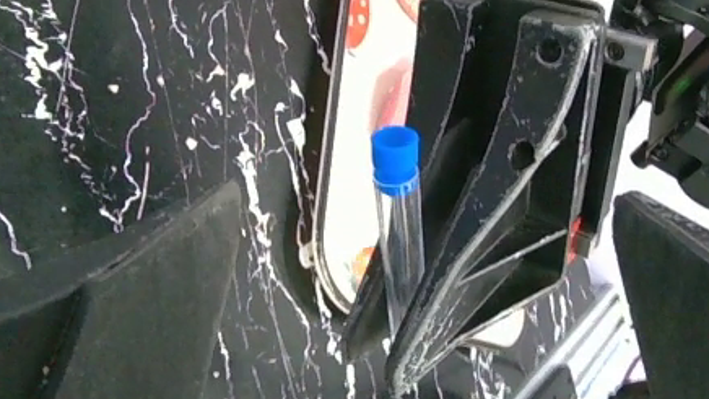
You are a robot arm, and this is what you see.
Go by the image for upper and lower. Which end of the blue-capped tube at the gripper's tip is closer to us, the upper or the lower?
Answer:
Upper.
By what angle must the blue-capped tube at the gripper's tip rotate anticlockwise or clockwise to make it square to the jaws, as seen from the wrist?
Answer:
0°.
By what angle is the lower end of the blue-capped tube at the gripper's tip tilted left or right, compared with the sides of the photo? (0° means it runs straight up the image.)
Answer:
Right by 1°.
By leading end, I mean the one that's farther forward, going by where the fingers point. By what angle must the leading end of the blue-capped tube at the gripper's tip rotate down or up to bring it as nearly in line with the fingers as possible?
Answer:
Turn it down by 72°.
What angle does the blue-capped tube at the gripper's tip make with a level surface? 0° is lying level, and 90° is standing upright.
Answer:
28°.
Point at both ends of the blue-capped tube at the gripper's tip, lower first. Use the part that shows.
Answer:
<401, 335> and <397, 126>
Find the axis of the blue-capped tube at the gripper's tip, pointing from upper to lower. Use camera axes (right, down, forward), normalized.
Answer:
x=0.06, y=0.79, z=0.62
